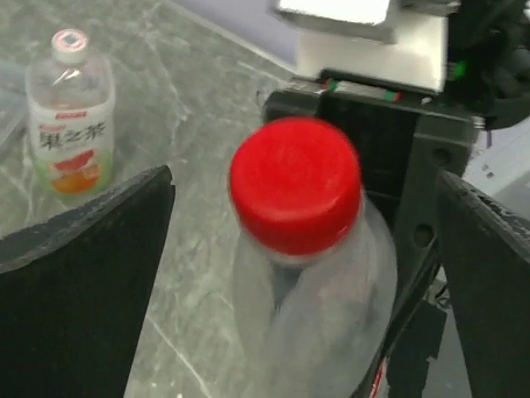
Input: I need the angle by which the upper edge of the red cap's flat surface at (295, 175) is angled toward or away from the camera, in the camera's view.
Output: 28 degrees away
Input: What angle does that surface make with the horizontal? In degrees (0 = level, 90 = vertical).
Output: 17 degrees
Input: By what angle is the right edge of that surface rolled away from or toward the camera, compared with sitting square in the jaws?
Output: 3 degrees away
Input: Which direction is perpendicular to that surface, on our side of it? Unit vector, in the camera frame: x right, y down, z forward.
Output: [-0.04, -0.43, -0.90]
